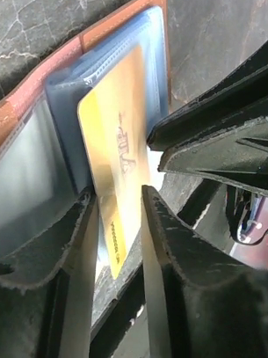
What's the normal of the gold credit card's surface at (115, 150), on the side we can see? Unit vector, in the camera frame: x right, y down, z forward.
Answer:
[0.92, 0.16, -0.35]
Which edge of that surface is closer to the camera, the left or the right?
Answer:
Left
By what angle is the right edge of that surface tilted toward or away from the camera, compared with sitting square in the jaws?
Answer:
66 degrees away
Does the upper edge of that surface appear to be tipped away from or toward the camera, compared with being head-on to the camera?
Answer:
Toward
